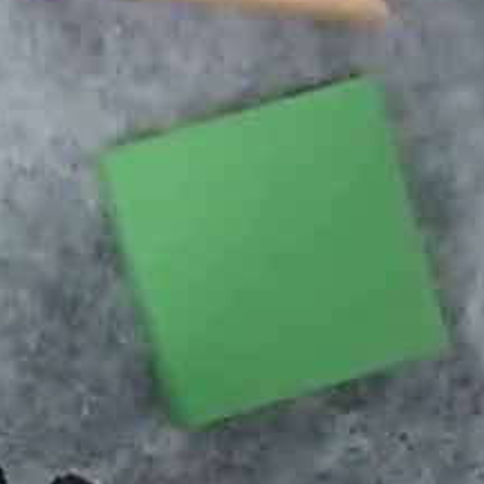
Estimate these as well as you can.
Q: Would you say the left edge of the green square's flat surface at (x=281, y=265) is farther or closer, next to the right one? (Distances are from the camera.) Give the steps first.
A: Normal (right, down, forward): (0.23, -0.06, -0.97)
Result: Closer
